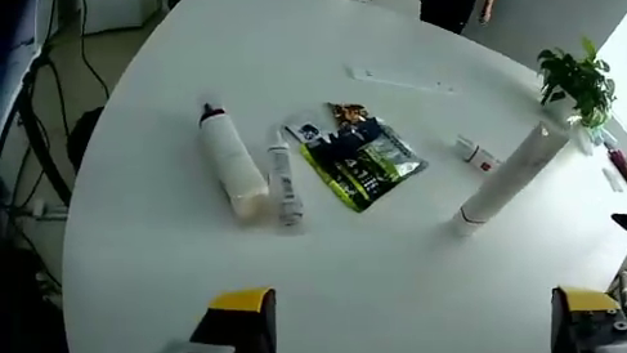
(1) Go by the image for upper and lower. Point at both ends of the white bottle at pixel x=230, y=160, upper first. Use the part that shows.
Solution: x=206, y=103 and x=259, y=215
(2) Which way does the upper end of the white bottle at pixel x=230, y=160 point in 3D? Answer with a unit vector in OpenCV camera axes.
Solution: (-0.55, -0.73, 0.42)
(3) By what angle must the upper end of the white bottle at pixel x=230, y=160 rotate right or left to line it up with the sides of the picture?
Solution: turn it right by 25°
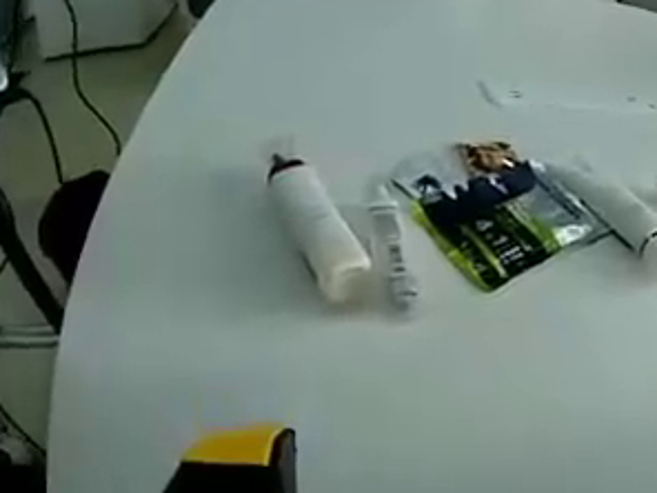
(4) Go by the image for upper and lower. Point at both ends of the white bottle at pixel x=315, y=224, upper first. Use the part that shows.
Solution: x=276, y=154 and x=358, y=292
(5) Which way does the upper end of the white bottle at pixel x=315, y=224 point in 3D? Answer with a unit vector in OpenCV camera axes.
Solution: (-0.43, -0.67, 0.61)
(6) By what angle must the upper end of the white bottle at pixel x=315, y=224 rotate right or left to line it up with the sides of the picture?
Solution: turn it right by 31°
